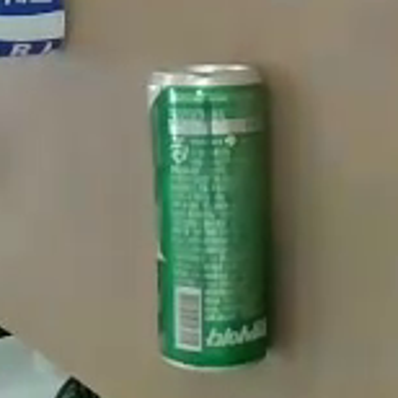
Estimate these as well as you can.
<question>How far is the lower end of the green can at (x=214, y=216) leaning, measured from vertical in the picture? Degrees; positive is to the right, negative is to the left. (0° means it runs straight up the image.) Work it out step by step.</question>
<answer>Ends: lower (x=215, y=367); upper (x=208, y=65)
Result: 1</answer>
